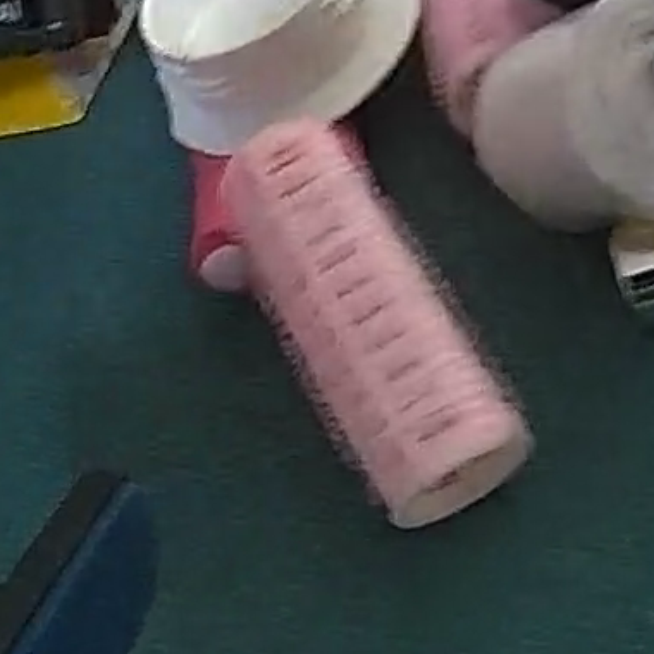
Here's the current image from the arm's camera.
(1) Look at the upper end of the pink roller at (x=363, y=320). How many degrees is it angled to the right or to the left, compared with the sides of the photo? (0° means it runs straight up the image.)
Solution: 28 degrees left
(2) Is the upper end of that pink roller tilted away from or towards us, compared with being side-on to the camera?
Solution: away
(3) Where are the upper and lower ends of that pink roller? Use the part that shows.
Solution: (x=266, y=130) and (x=465, y=506)
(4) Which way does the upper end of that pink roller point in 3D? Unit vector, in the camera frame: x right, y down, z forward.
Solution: x=-0.40, y=-0.79, z=0.46
